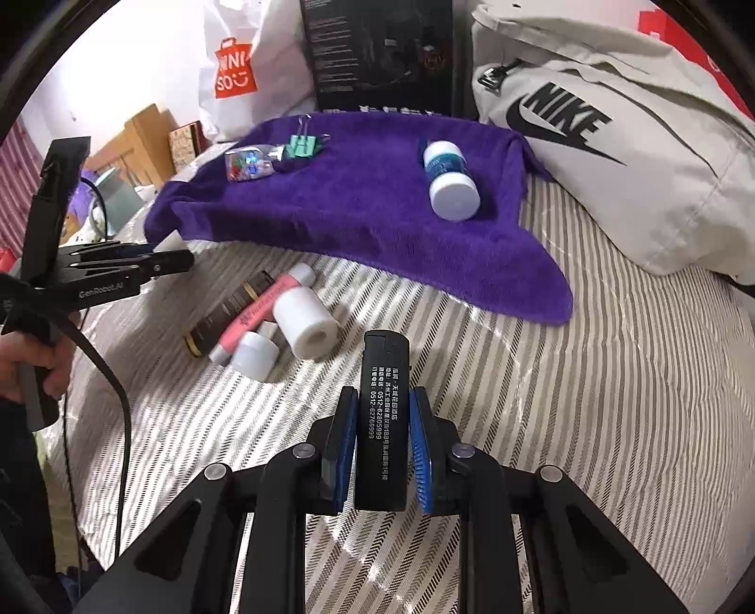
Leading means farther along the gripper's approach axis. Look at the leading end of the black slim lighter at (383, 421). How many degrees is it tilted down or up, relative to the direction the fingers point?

up by 43°

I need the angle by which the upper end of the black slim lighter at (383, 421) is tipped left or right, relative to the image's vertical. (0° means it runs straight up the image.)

right by 2°

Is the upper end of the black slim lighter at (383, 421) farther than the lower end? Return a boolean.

true

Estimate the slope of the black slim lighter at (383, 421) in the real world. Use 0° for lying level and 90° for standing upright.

1°

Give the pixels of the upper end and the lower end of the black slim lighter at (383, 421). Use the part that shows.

(385, 330) and (380, 511)

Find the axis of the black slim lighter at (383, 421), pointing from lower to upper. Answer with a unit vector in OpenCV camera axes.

(0.04, -0.82, 0.58)

